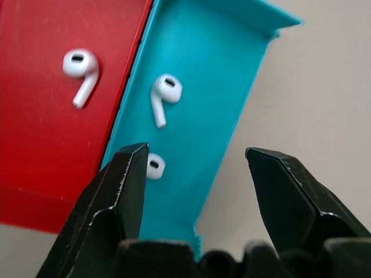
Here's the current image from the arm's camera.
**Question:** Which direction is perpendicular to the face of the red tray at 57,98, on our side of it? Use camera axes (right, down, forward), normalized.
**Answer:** (0.18, 0.19, -0.96)

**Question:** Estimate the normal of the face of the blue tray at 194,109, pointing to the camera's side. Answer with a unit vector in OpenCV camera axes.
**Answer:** (0.19, 0.20, -0.96)

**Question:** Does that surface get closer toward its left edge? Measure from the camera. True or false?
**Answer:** true

